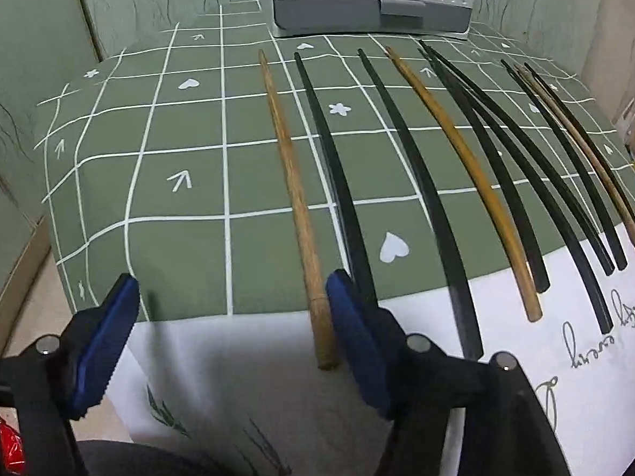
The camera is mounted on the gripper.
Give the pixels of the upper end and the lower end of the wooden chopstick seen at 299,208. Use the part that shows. 260,50 and 328,369
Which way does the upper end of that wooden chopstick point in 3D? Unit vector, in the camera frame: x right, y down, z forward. [-0.19, -0.83, 0.53]
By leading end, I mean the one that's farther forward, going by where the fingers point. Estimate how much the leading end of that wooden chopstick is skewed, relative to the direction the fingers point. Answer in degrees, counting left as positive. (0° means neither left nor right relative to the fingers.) 2
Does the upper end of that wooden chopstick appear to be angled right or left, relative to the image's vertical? left
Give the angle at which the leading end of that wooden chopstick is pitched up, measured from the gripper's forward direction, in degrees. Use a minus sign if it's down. 34
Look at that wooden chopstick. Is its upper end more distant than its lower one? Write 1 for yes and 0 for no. 1
